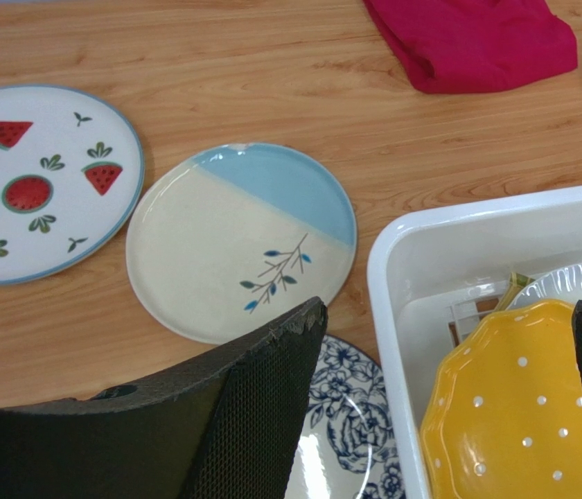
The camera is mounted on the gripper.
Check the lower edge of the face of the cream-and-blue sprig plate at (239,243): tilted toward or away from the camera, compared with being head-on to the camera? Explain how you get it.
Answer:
Normal (right, down, forward): [-0.16, -0.34, -0.93]
Result: Toward.
